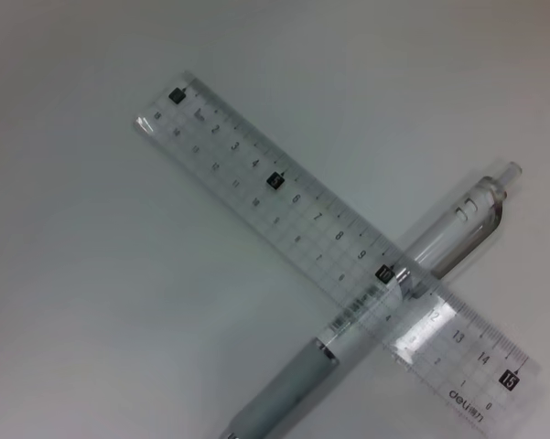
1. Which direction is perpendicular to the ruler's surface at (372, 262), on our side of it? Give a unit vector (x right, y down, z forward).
x=-0.04, y=-0.27, z=-0.96
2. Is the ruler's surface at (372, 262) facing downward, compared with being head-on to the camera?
no
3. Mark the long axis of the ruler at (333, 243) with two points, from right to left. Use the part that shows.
(527, 416) and (160, 90)
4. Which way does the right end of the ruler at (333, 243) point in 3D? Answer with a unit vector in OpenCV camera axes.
x=0.72, y=0.66, z=-0.21
